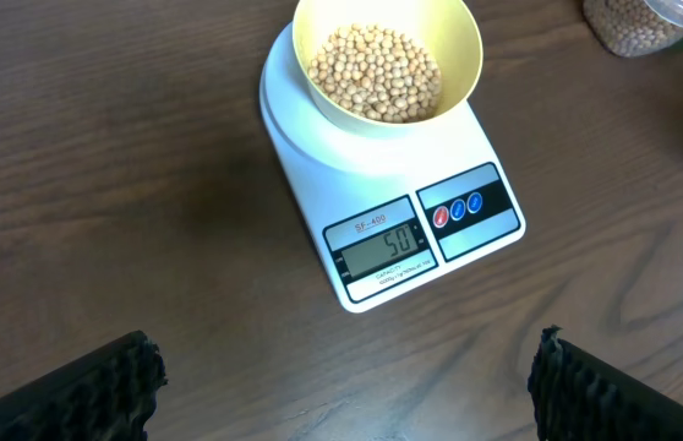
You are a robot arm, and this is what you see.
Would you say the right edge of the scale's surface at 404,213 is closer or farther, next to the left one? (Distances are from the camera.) Farther.
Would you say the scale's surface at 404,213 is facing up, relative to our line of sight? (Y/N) Y
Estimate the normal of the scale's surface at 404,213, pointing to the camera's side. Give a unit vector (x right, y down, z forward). [0.15, -0.16, -0.98]
